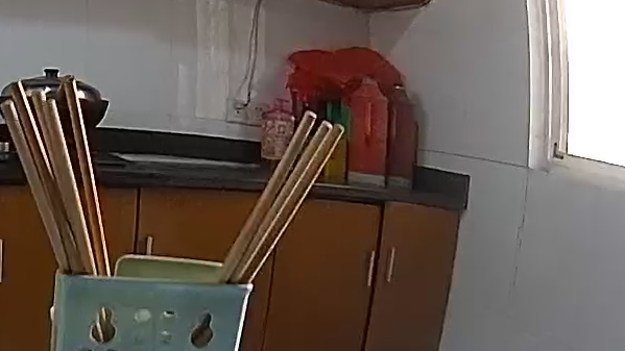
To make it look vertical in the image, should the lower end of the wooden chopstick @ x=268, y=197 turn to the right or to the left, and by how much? Turn it 29° right.
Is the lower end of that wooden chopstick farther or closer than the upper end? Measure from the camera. Farther.
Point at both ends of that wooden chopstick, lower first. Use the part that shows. x=219, y=282 and x=313, y=112
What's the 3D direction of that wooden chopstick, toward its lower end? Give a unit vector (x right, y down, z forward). x=-0.51, y=0.85, z=0.11
